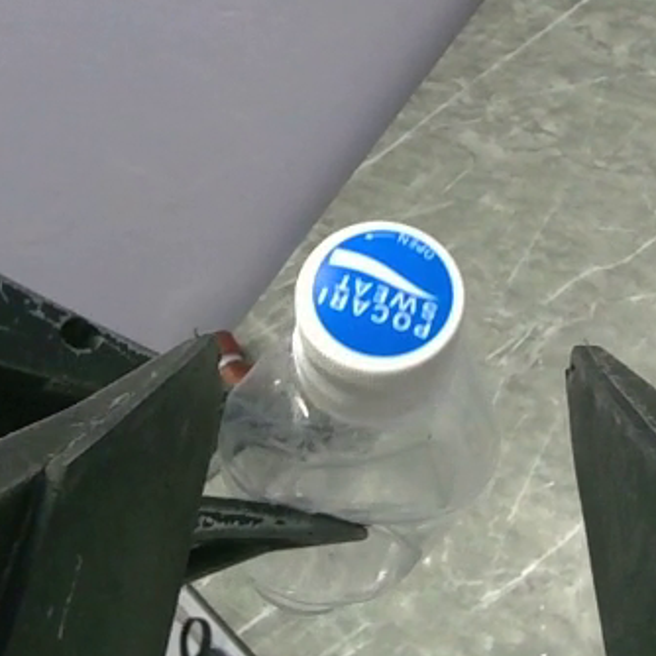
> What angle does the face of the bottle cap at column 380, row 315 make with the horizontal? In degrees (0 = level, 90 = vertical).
33°
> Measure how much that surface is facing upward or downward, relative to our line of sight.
upward by 12°
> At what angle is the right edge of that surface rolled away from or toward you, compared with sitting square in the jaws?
away from me by 5°
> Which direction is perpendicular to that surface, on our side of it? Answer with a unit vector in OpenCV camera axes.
[-0.02, -0.19, -0.98]
